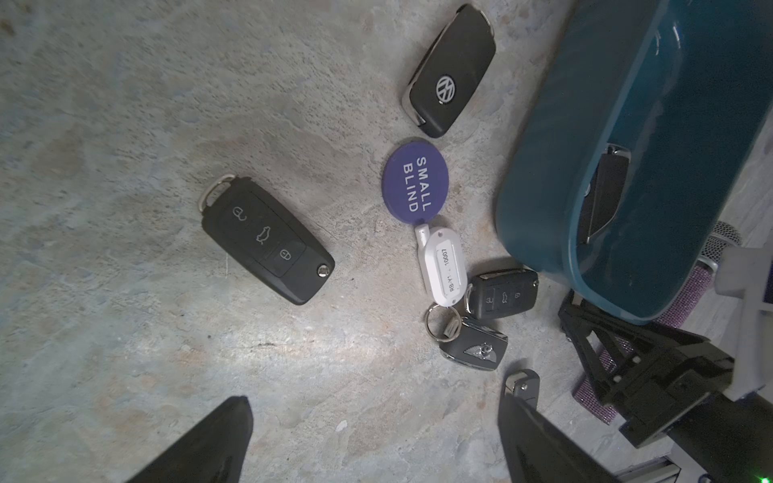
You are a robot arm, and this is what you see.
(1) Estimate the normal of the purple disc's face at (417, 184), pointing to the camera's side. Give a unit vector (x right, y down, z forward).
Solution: [0.43, 0.20, -0.88]
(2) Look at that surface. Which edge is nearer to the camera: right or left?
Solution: the left edge
